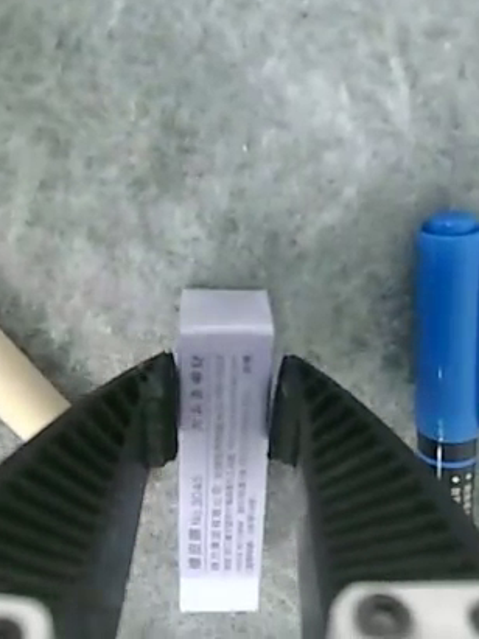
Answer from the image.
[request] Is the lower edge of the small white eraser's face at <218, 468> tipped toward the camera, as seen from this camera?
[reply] no
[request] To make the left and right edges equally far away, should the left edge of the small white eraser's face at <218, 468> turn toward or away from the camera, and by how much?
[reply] turn it 2 deg away from the camera
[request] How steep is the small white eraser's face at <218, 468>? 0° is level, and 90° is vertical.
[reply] 6 deg
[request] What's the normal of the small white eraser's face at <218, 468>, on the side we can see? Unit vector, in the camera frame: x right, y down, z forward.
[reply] x=0.06, y=0.44, z=-0.90
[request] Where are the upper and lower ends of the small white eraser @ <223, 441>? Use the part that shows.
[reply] <227, 288> and <218, 612>
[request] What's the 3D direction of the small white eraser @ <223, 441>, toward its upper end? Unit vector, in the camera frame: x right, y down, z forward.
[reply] x=0.03, y=-0.90, z=-0.44
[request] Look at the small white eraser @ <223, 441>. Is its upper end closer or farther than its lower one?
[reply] closer
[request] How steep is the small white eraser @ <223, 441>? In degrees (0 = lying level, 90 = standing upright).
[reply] 5 deg
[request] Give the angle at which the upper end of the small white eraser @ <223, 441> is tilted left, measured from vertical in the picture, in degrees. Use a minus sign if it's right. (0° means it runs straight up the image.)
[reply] -2
